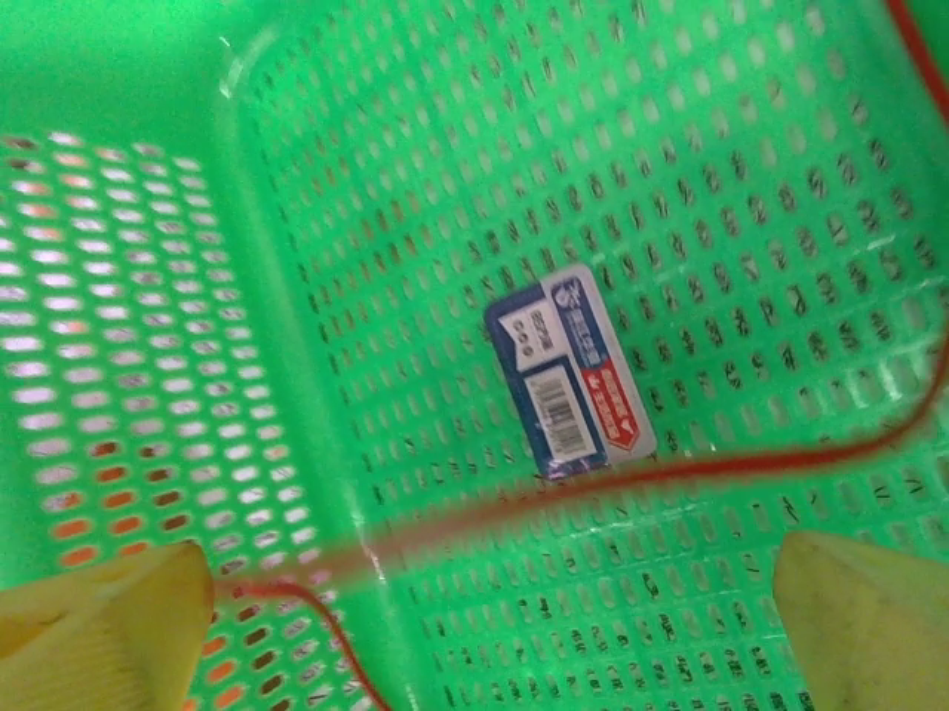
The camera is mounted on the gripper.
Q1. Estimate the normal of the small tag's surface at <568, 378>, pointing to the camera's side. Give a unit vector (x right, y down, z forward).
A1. [-0.45, 0.07, -0.89]

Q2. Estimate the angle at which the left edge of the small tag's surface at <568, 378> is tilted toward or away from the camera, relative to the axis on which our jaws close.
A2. 26° away.

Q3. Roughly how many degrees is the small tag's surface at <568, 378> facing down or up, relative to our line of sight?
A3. 7° down.

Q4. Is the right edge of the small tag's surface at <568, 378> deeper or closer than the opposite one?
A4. Closer.

